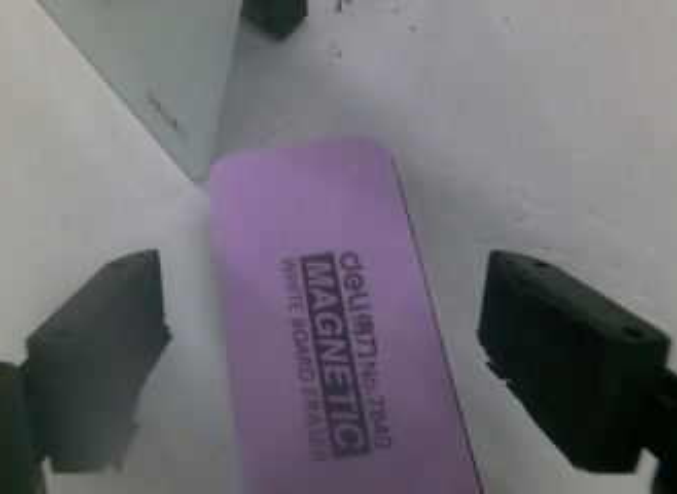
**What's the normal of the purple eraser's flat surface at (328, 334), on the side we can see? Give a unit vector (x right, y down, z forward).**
(0.06, -0.31, -0.95)

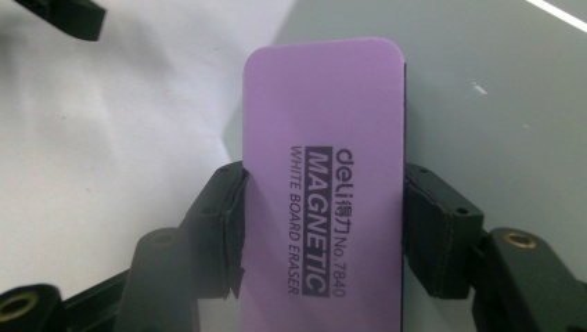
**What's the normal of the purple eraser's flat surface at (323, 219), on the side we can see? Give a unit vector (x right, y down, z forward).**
(-0.21, -0.03, -0.98)

